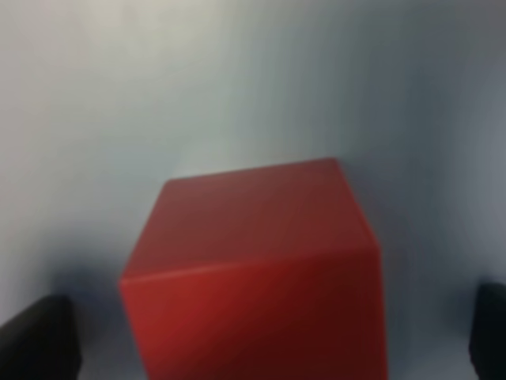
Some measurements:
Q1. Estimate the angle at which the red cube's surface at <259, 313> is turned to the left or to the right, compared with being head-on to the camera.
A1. Right by 4°

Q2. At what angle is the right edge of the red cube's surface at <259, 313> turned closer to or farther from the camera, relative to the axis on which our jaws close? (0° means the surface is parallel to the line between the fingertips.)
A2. Farther by 1°

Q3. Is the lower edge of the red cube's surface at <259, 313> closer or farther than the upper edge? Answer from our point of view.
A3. Farther

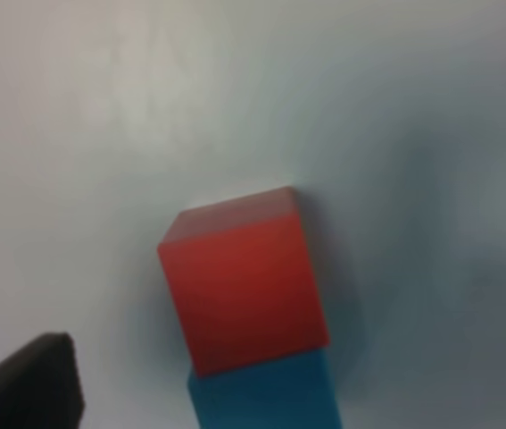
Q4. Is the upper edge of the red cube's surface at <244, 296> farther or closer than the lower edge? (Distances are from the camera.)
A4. Closer

